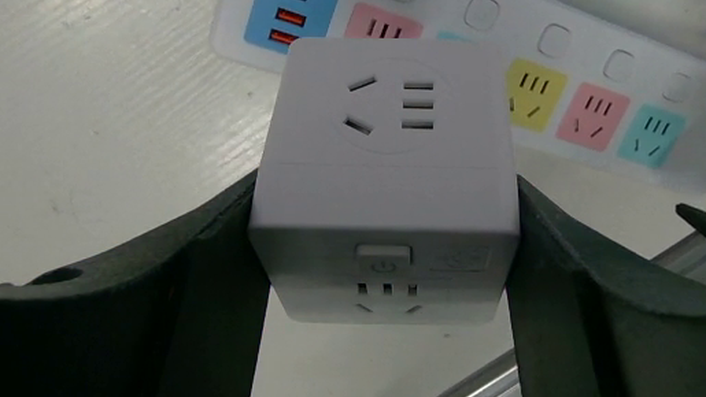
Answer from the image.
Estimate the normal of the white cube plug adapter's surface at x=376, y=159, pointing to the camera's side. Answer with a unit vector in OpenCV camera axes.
(-0.09, -0.48, -0.87)
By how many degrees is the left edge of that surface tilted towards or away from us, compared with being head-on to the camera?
4 deg away.
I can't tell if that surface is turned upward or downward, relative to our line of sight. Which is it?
Up.
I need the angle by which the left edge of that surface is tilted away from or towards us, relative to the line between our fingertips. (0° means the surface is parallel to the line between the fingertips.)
0 deg.
